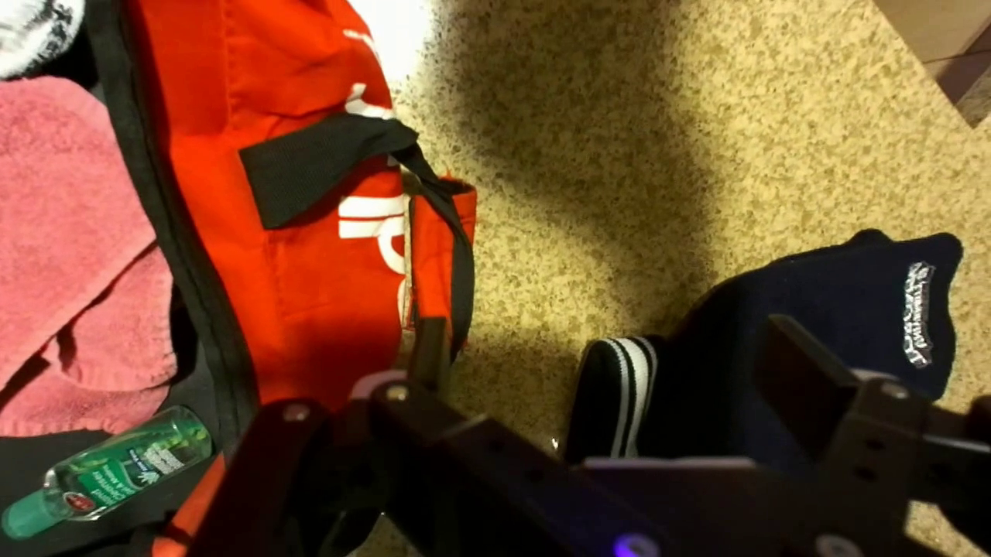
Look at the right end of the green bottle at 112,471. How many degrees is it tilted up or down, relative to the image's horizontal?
Up by 29°.
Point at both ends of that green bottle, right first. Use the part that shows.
202,422 and 3,530
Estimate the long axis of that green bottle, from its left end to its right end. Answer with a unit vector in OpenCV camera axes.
[0.88, -0.48, 0.01]
